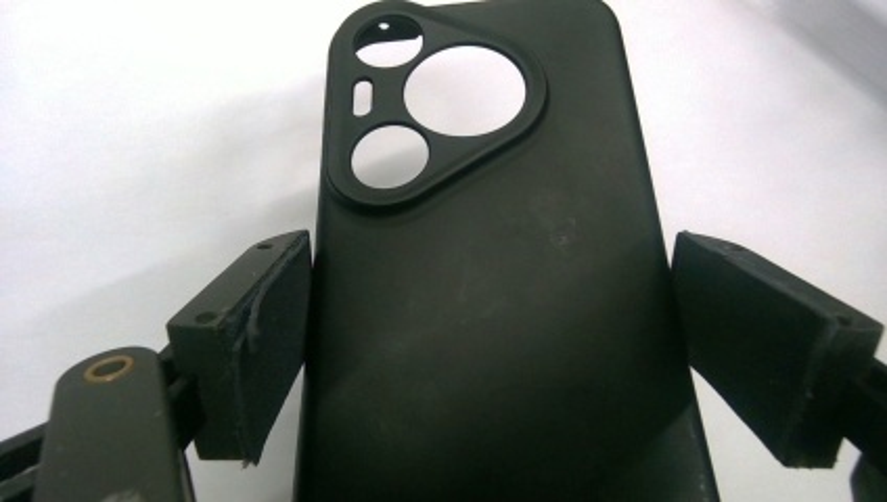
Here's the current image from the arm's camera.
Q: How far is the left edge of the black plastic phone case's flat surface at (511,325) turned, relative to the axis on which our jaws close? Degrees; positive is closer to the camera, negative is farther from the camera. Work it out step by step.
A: Normal (right, down, forward): (-0.10, -0.26, -0.96)
Line between the fingertips: (1.00, 0.01, 0.00)
Result: -6
